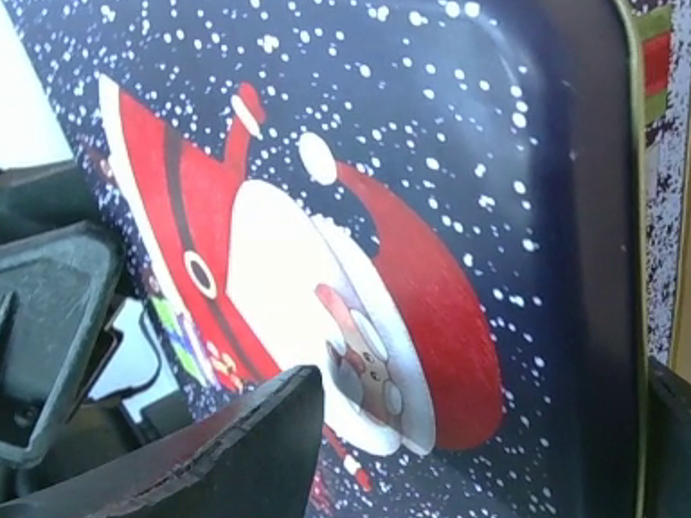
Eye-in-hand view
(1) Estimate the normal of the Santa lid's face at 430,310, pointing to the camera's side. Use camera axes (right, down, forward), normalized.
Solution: (-0.76, 0.45, -0.48)
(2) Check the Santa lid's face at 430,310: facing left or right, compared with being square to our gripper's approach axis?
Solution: Left
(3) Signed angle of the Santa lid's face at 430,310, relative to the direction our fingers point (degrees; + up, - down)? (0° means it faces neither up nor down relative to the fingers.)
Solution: 13
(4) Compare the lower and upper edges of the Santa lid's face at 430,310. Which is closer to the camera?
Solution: Upper
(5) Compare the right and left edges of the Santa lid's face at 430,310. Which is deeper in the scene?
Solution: Left
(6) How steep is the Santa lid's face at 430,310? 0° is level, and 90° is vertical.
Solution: 6 degrees
